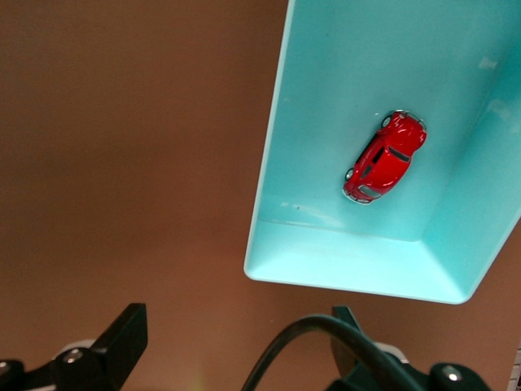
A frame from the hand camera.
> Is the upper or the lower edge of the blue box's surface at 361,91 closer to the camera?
the upper edge
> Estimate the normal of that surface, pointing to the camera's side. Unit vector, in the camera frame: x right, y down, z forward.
x=0.02, y=0.43, z=-0.90
